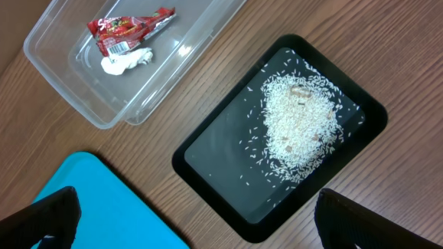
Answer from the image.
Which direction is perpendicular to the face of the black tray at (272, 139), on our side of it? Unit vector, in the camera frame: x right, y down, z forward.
x=-0.10, y=0.09, z=-0.99

